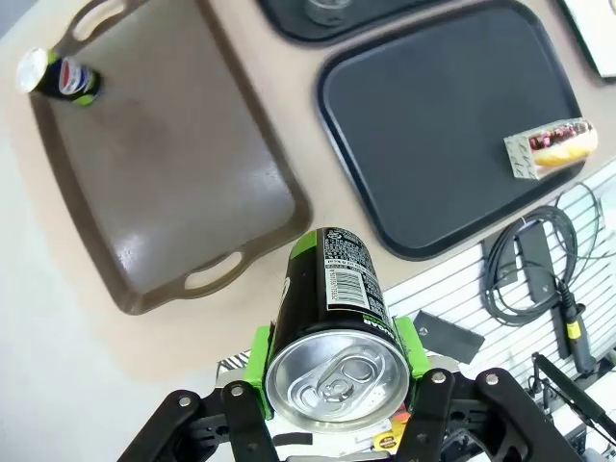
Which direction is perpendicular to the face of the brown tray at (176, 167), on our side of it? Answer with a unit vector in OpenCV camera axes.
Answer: [-0.02, 0.19, -0.98]
